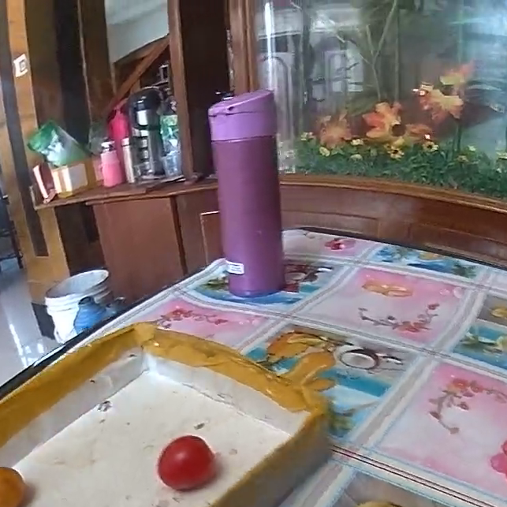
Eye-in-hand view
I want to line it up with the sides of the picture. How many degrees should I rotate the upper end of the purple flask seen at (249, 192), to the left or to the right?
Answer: Turn it right by 4°
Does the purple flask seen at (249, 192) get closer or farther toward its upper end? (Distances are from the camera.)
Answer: Closer
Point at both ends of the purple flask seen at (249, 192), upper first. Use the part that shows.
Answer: (242, 91) and (257, 296)
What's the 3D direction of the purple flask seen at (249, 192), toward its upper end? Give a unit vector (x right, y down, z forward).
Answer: x=-0.08, y=-0.96, z=-0.28
